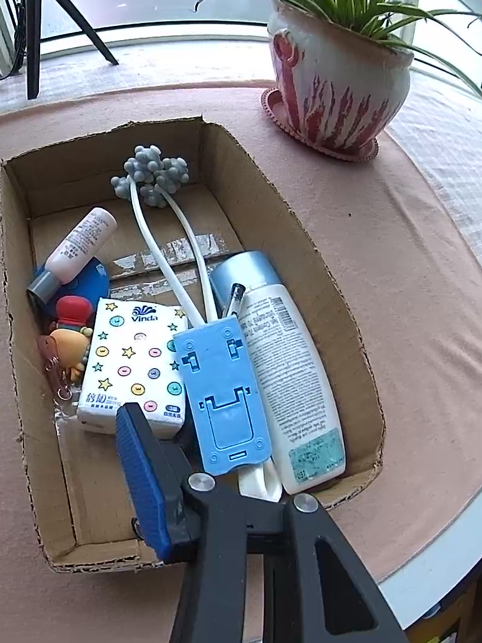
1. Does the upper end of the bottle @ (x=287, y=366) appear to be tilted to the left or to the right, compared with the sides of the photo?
Left.
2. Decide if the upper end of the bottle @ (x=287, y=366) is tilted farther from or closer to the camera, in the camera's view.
Farther.
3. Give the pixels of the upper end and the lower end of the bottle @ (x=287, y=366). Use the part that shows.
(x=243, y=251) and (x=315, y=485)
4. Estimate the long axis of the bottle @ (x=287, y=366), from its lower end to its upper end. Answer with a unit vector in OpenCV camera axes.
[-0.31, -0.86, 0.40]
